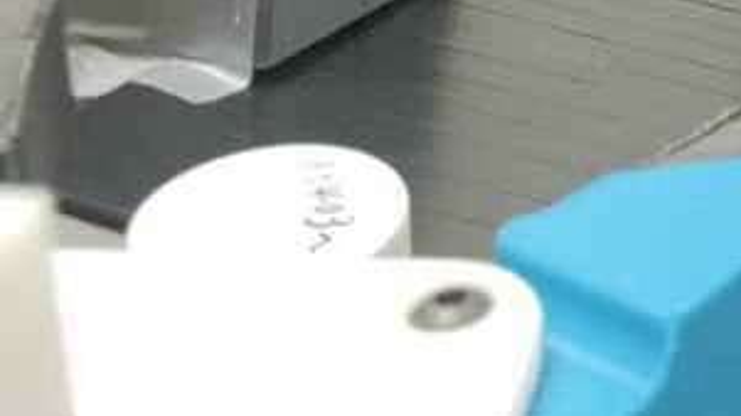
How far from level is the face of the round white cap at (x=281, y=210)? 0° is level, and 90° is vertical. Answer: 72 deg
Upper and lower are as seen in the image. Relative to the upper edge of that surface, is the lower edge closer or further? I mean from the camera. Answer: closer
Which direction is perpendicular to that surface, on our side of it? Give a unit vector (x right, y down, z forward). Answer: (-0.03, -0.66, -0.75)
